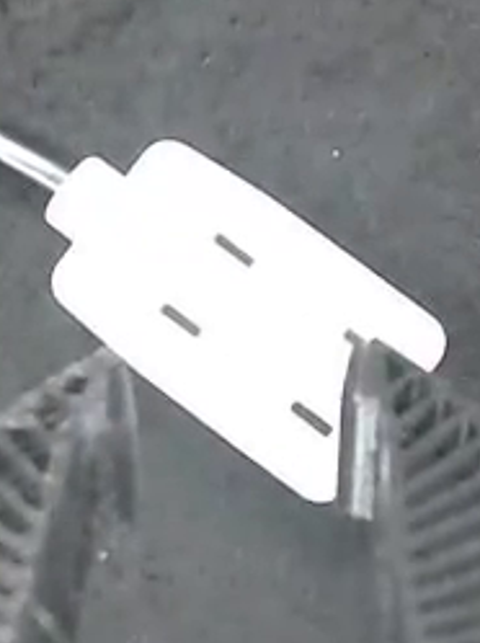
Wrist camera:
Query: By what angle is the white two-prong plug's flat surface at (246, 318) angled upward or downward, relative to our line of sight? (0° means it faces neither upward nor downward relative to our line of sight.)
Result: up by 9°
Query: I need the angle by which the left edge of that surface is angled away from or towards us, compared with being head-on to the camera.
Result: 0°
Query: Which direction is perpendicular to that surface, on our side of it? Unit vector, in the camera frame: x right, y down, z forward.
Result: x=0.00, y=-0.15, z=-0.99
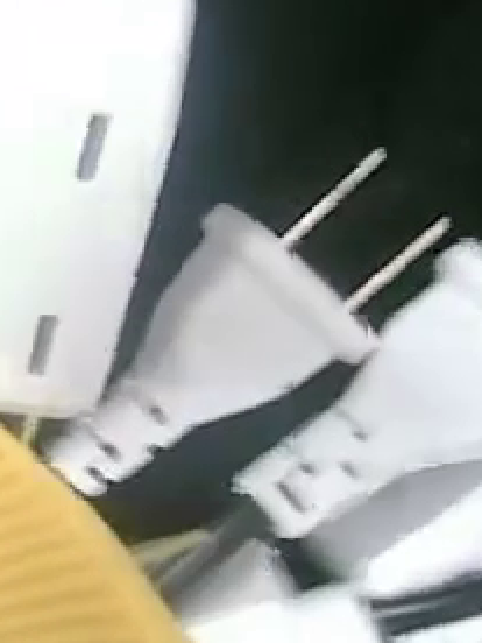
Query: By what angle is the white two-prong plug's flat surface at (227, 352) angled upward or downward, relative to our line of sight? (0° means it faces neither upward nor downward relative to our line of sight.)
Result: down by 22°
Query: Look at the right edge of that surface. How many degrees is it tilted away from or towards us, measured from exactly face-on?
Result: towards by 1°
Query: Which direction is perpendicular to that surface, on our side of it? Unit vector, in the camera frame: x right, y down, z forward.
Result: x=0.00, y=0.35, z=-0.94
